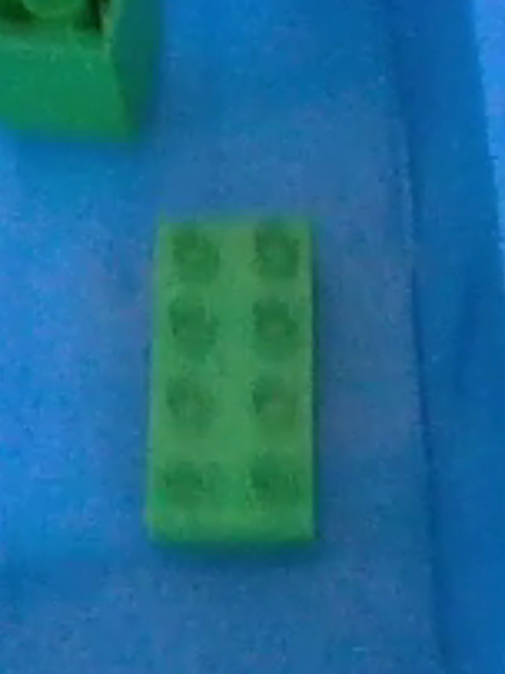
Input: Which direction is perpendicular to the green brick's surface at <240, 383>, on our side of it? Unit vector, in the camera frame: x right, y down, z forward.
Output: (-0.08, -0.33, -0.94)
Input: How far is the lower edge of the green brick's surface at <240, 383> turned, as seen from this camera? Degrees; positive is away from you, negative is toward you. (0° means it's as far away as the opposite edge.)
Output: -17
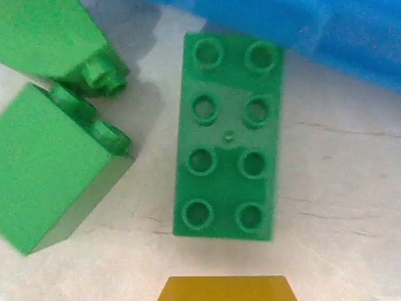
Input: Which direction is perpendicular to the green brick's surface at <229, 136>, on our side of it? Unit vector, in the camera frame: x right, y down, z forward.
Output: (-0.07, -0.09, -0.99)
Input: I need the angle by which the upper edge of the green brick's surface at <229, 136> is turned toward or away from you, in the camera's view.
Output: Away by 7 deg.
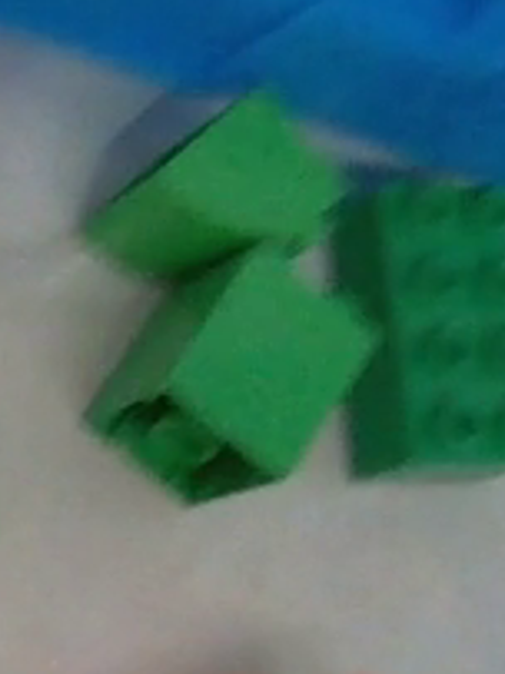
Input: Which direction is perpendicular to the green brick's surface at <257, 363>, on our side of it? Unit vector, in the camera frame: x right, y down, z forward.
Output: (0.58, -0.23, -0.78)
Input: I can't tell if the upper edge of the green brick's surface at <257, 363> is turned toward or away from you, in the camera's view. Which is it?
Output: Away.
